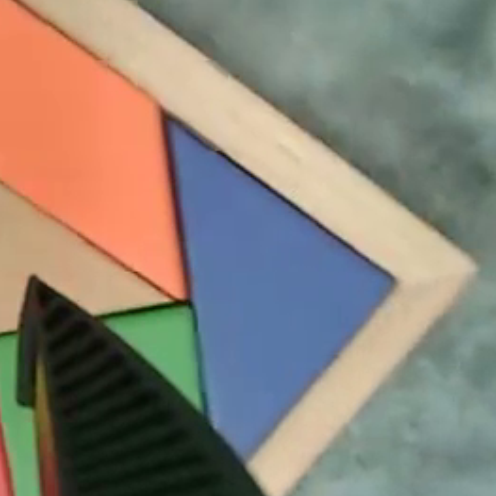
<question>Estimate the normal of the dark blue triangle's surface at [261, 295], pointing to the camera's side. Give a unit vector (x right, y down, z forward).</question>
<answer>[0.31, 0.30, -0.90]</answer>
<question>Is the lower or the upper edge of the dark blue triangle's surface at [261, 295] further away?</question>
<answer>the lower edge</answer>
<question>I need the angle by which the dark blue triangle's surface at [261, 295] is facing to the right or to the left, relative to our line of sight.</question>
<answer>20 degrees to the right</answer>
